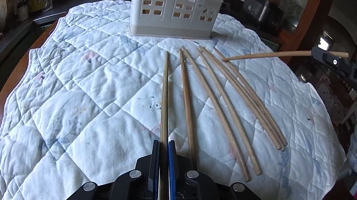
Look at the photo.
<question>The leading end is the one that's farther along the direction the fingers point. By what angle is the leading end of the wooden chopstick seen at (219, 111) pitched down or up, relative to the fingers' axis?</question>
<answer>Up by 39 degrees.</answer>
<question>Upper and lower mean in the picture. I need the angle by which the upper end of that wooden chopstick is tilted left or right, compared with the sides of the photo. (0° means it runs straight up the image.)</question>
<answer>Left by 26 degrees.</answer>
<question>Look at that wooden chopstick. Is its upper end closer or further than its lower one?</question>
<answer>Further.</answer>
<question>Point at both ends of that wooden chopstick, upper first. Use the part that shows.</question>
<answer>(182, 46) and (248, 180)</answer>
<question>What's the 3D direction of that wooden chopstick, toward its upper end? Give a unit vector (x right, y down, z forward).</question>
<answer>(-0.28, -0.77, 0.58)</answer>
